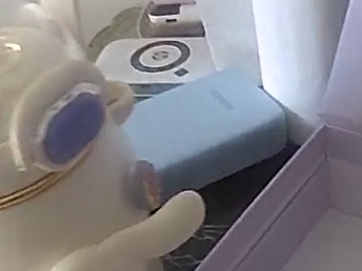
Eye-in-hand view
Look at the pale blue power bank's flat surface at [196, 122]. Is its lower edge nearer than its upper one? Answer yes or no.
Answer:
yes
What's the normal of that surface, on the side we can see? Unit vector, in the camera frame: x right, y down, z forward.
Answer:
[-0.15, -0.77, -0.62]
